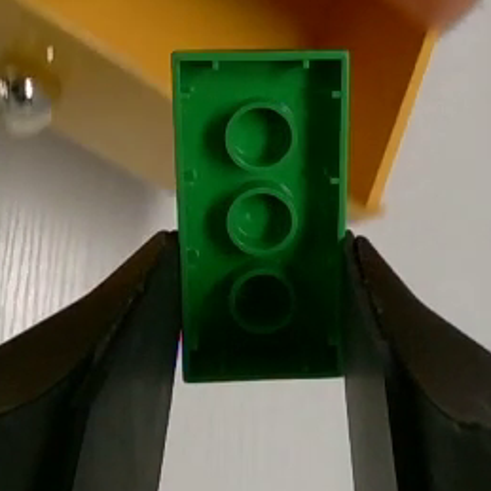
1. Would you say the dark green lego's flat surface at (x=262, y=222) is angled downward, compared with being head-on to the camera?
Yes.
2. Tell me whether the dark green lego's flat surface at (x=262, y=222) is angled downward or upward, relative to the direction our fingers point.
Up.
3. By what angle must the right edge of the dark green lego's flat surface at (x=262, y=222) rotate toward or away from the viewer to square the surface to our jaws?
Turn it toward the viewer by 5°.
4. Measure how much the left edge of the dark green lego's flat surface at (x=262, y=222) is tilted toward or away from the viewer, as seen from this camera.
Toward by 3°.
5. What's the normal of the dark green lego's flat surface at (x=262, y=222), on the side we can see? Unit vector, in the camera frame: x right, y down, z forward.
(0.02, 0.27, -0.96)
